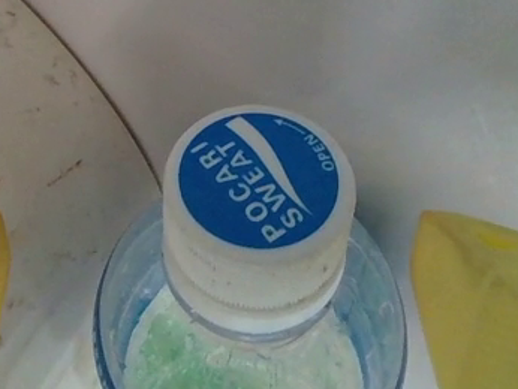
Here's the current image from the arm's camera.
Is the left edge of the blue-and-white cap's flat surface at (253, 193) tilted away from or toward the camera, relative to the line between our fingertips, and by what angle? 5° away from the camera
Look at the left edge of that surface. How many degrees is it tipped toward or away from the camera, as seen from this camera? 1° away from the camera
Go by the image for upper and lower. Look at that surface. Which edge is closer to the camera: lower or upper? the lower edge
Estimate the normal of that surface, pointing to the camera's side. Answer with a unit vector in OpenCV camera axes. (0.00, -0.42, -0.91)
